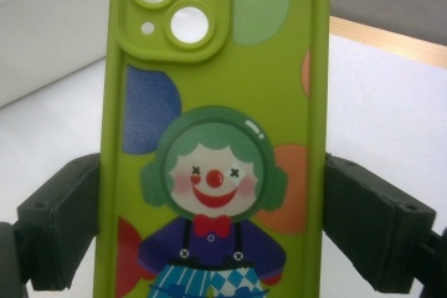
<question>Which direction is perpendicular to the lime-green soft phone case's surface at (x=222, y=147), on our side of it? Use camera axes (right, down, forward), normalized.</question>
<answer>(0.14, -0.05, -0.99)</answer>
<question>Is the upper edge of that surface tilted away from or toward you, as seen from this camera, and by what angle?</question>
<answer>Away from me by 3°</answer>
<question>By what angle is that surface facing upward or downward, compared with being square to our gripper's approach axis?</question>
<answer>Upward by 20°</answer>
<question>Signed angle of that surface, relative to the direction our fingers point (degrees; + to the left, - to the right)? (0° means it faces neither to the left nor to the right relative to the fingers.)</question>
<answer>1</answer>
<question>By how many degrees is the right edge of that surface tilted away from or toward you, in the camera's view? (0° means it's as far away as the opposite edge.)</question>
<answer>Away from me by 8°</answer>
